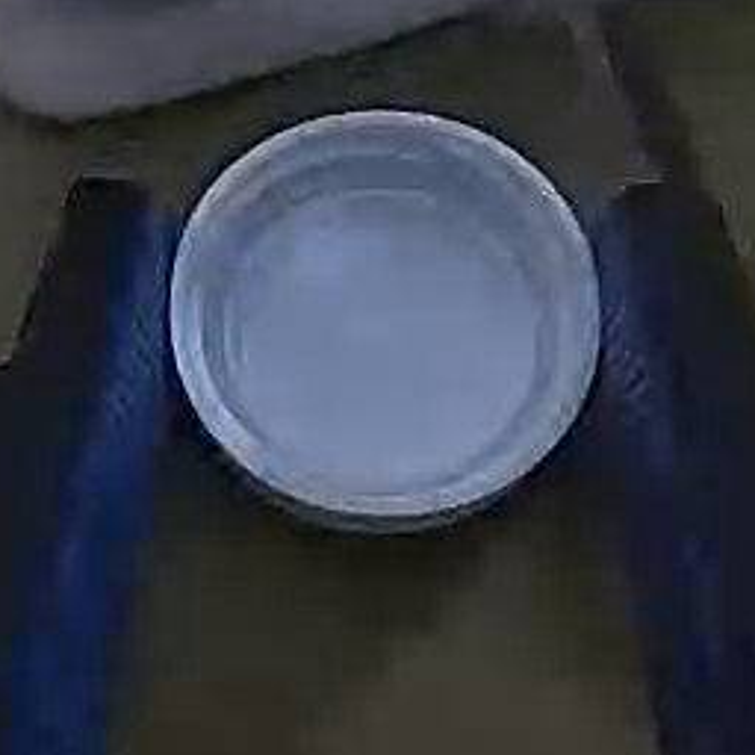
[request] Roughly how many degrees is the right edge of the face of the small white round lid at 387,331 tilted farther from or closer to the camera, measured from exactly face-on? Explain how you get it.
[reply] Normal (right, down, forward): [0.10, -0.01, -0.99]
Result: Farther from the camera by 6 degrees.
